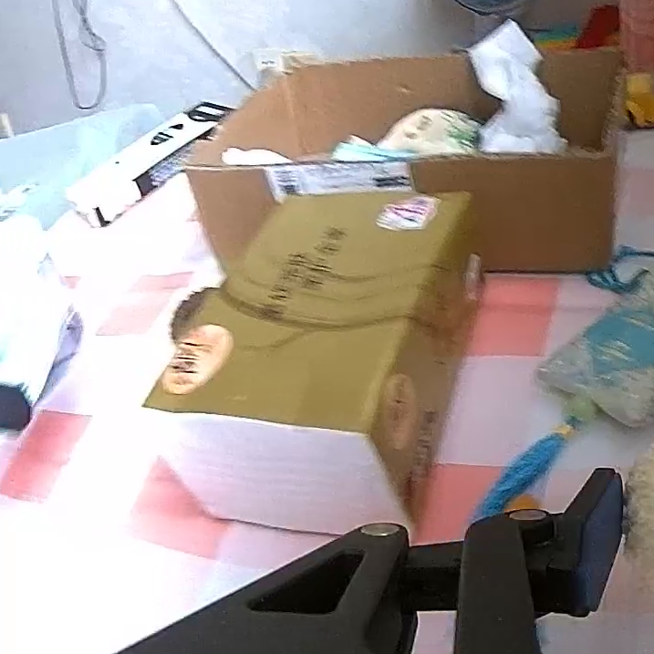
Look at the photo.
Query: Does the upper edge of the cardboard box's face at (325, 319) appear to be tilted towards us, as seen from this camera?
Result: No
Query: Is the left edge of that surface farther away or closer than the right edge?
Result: Farther away
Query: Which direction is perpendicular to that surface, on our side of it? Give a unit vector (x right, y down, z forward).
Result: x=-0.28, y=-0.74, z=-0.61
